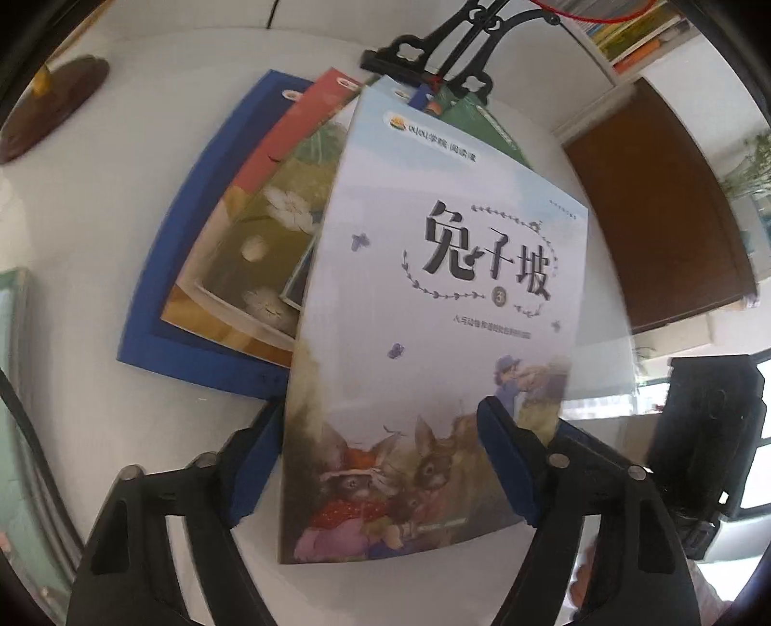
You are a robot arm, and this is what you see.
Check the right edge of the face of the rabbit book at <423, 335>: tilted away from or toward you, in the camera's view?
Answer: Away.
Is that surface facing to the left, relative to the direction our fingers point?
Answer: No.
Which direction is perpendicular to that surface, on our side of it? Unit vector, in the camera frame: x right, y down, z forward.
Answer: [0.37, -0.03, -0.93]
